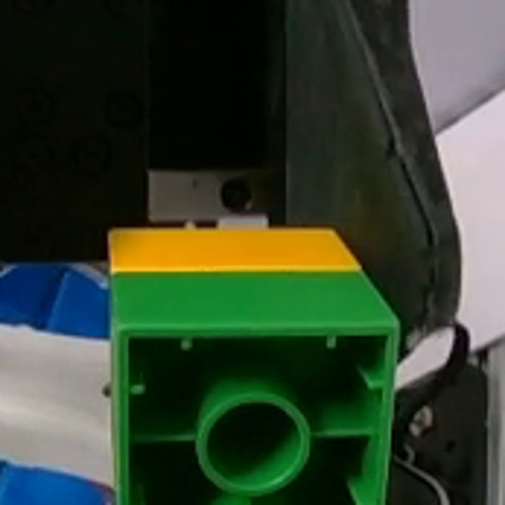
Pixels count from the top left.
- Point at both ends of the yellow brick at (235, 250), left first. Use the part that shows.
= (109, 251) and (360, 249)
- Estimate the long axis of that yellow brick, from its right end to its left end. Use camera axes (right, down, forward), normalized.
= (-0.99, 0.01, -0.17)
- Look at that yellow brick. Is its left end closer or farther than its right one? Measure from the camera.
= closer
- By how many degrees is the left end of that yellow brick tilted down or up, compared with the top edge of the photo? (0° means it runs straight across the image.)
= 0°
